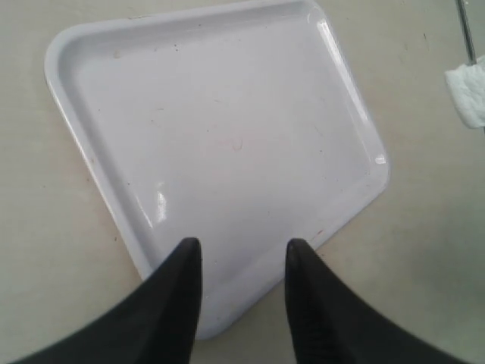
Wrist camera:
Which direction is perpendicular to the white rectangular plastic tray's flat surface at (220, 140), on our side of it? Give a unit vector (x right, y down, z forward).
[0.57, -0.17, -0.80]
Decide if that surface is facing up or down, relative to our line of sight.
Up.
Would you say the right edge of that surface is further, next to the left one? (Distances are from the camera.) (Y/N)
Y
